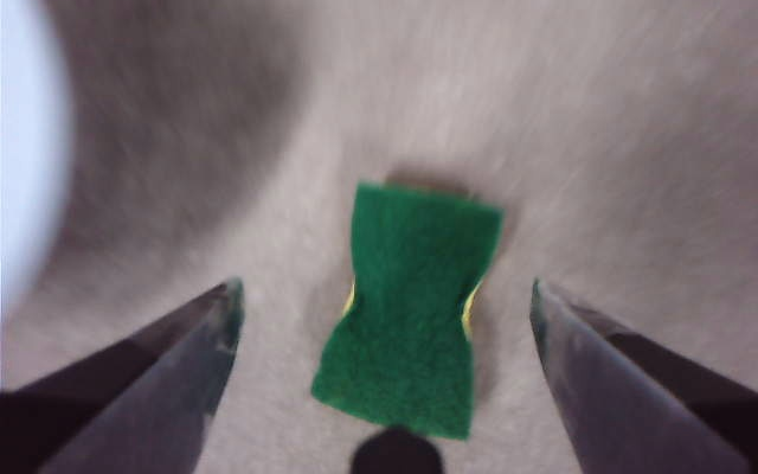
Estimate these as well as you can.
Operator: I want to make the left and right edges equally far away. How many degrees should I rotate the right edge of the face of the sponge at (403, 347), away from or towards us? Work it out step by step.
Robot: Normal (right, down, forward): [-0.01, -0.13, -0.99]
Result: turn it towards us by 2 degrees
